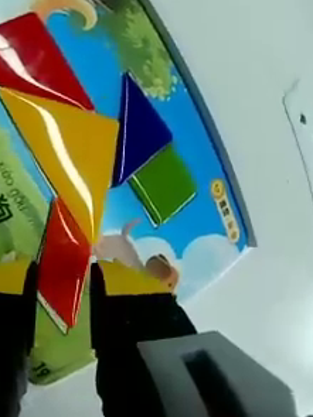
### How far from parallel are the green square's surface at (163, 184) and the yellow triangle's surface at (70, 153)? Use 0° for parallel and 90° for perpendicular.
1°

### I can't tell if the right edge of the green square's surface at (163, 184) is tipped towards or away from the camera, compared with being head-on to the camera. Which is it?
away

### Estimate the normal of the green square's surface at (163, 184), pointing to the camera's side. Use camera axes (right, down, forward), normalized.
[0.51, 0.07, -0.86]

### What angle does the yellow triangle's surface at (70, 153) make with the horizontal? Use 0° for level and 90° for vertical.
2°

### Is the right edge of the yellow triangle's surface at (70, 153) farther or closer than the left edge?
farther

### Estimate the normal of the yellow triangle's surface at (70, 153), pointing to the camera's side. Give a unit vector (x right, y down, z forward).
[0.52, 0.06, -0.85]

